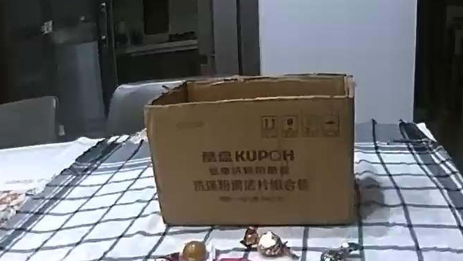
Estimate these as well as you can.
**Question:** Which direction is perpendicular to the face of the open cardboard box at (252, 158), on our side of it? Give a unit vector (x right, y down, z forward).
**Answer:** x=-0.24, y=0.31, z=-0.92

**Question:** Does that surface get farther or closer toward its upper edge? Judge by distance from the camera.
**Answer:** Closer.

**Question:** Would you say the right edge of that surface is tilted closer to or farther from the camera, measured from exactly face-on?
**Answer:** Closer.

